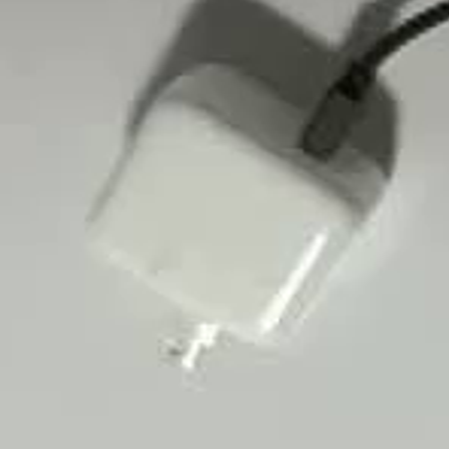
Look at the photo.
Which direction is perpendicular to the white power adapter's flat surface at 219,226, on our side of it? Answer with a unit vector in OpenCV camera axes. (-0.38, 0.34, -0.86)
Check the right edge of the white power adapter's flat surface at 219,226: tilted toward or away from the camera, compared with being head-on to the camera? Toward the camera.
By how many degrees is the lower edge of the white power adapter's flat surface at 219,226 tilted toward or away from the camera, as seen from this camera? 22 degrees away from the camera.
